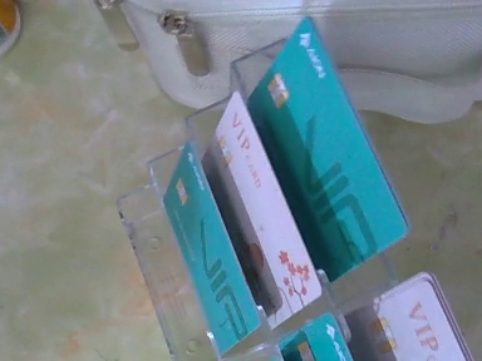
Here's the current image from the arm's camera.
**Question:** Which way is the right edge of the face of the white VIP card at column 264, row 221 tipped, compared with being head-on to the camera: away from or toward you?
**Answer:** toward

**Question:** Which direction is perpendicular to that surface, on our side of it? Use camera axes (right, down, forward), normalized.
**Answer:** (-0.85, 0.10, -0.51)

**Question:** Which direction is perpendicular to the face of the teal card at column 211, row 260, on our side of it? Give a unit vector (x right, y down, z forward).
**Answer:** (-0.87, 0.11, -0.48)

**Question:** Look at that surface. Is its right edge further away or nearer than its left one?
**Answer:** nearer

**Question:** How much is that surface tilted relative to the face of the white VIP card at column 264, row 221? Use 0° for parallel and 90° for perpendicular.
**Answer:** 2 deg

